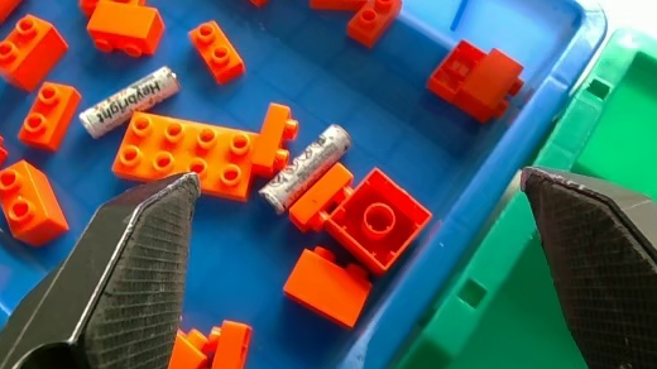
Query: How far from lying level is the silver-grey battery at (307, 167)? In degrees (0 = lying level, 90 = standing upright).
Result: 1°
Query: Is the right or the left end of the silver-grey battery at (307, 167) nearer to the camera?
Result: The left end
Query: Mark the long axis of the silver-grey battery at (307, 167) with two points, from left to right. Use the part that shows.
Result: (268, 203) and (346, 132)
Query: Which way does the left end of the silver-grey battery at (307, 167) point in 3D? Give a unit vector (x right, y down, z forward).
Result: x=-0.70, y=0.66, z=-0.28
